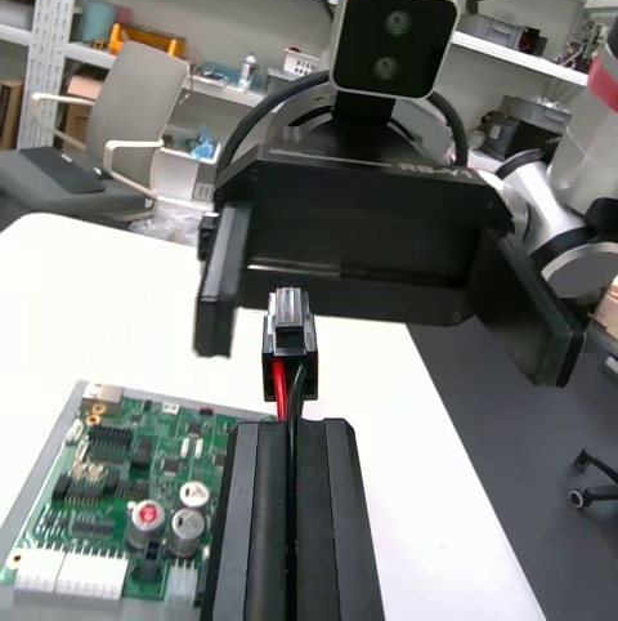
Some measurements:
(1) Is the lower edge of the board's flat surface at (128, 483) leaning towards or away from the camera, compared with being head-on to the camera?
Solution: towards
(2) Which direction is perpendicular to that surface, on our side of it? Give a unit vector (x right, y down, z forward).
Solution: (0.28, -0.83, -0.48)
